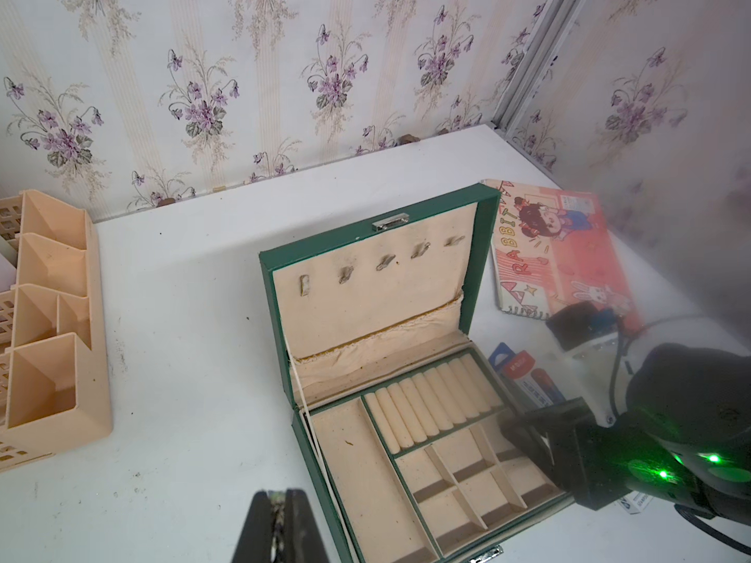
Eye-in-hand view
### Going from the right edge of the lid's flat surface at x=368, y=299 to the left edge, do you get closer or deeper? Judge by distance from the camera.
closer

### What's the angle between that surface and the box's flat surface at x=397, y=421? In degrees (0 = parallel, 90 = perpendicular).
68°

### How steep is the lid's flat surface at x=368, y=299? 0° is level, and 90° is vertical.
69°

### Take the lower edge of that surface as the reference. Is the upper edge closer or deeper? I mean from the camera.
closer

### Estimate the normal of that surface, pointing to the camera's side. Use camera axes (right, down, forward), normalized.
[0.57, 0.48, -0.67]

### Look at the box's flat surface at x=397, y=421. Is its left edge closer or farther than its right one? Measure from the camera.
closer

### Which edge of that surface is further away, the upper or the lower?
upper

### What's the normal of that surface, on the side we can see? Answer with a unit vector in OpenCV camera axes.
[0.21, -0.57, -0.79]

